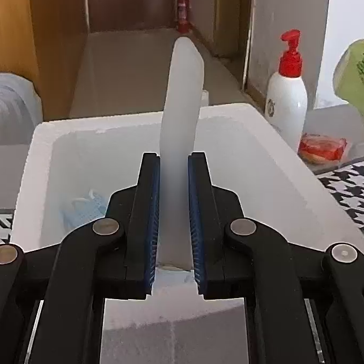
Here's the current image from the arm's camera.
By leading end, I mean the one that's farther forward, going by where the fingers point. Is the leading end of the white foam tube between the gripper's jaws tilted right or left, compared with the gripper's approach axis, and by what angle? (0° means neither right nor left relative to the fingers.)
Right by 6 degrees
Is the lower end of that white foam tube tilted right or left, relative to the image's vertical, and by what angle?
Left by 5 degrees
